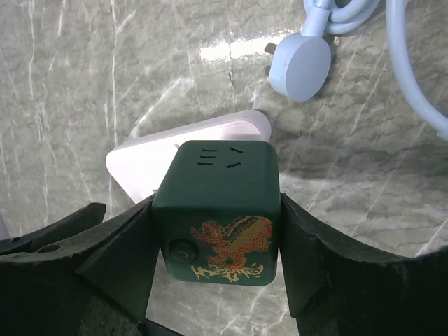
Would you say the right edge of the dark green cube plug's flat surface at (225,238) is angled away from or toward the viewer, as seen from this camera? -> Toward
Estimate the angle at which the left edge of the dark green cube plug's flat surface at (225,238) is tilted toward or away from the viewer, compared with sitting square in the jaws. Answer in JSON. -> {"direction": "away", "degrees": 4}
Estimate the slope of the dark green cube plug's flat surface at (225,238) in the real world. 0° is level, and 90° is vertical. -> 25 degrees
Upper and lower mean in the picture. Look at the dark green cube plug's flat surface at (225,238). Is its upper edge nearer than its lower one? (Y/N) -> Y
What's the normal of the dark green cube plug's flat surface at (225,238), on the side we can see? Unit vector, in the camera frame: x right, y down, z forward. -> [-0.10, 0.52, -0.85]
